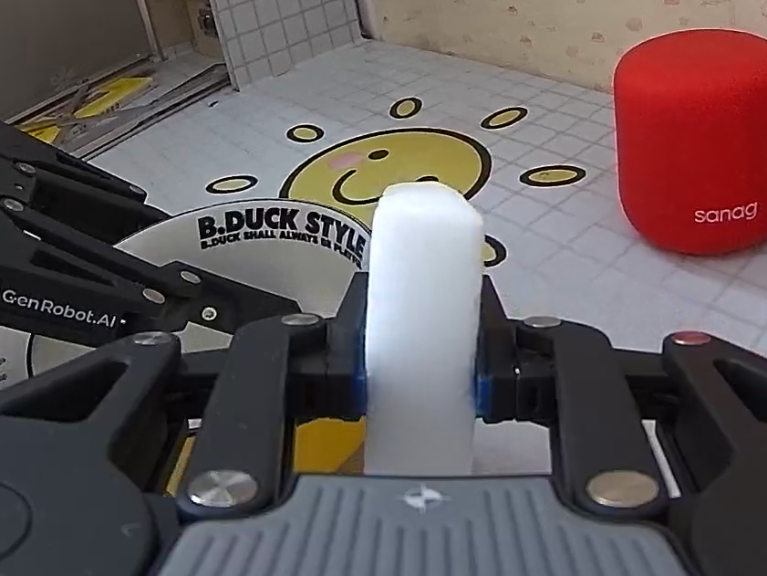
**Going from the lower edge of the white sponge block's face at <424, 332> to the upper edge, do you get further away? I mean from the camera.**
Nope

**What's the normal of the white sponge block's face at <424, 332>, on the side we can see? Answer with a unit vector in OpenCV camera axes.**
x=-0.05, y=0.09, z=-0.99

